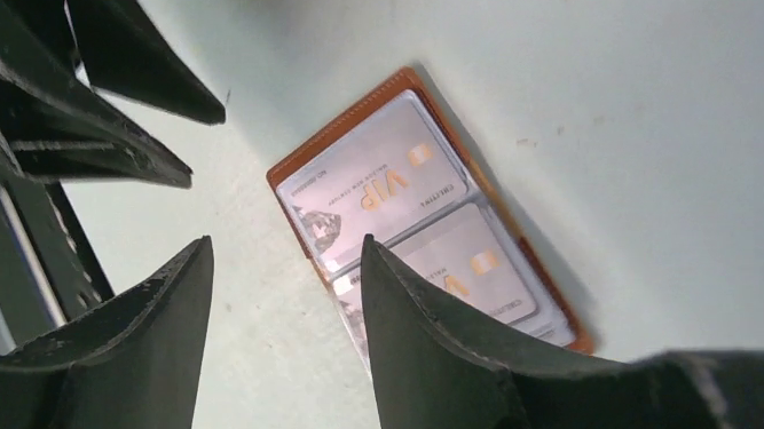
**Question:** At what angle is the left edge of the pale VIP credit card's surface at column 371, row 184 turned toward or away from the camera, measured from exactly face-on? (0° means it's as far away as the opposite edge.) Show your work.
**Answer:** Normal (right, down, forward): (-0.36, 0.05, -0.93)
Result: 22 degrees away

